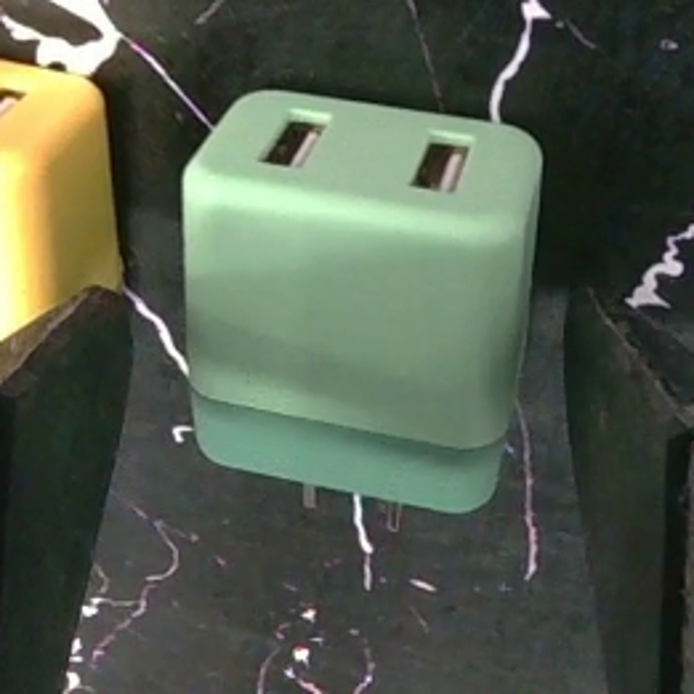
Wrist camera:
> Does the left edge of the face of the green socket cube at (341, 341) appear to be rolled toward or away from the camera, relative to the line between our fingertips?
Away
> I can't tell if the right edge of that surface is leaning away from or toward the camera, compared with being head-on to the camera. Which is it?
Toward
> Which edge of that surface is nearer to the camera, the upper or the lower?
Upper
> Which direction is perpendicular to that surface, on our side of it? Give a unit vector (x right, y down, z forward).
(-0.26, 0.58, -0.77)
